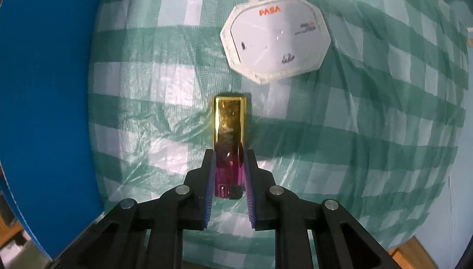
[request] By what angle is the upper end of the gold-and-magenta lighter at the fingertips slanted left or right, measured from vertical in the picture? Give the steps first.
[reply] Ends: upper column 230, row 95; lower column 228, row 199
Result: 1° right
